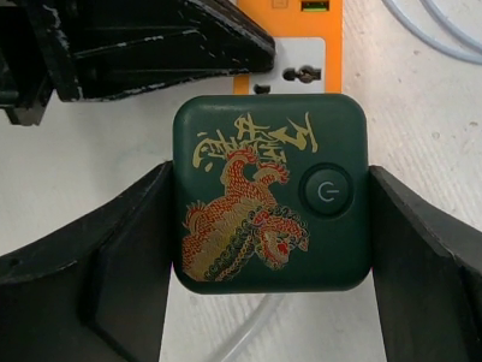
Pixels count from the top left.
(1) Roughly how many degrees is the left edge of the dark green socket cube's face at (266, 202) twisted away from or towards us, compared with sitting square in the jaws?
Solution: 0°.
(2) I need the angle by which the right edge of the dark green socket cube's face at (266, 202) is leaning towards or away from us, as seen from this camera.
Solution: 1° towards.
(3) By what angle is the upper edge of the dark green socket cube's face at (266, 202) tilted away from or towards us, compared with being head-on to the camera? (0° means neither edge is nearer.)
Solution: 3° towards.
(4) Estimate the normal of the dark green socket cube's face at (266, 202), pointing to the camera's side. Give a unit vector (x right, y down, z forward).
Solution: (-0.07, 0.01, -1.00)
